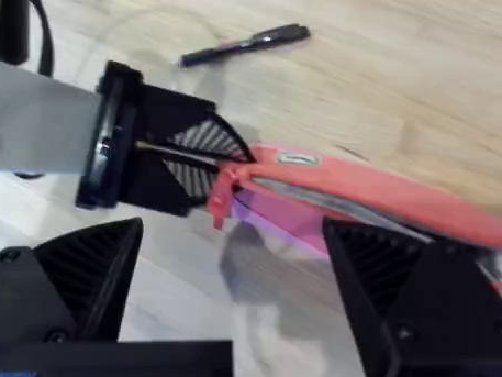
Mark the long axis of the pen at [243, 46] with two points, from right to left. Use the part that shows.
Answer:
[309, 28] and [179, 63]
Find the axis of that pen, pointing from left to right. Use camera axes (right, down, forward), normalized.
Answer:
x=0.97, y=-0.18, z=-0.17
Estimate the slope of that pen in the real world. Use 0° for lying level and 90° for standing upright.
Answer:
0°
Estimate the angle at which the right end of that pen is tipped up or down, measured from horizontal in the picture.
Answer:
15° up
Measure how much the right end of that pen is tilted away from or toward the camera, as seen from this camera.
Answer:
7° toward
